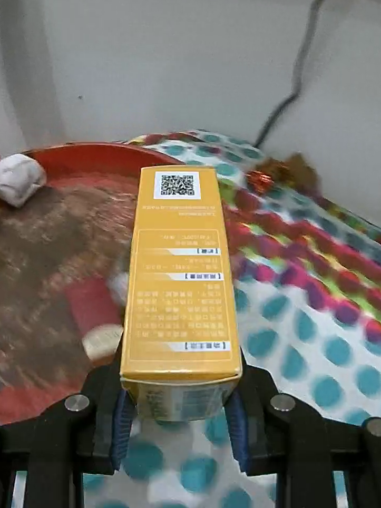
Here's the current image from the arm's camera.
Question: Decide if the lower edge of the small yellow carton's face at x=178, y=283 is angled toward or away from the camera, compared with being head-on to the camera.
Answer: toward

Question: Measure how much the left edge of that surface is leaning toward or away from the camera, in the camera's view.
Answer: 0 degrees

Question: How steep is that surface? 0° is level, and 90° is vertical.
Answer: 7 degrees

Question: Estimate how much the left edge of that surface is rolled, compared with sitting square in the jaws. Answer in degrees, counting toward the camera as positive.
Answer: 0

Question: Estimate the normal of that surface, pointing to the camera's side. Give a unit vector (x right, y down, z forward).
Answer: [0.03, -0.63, -0.78]

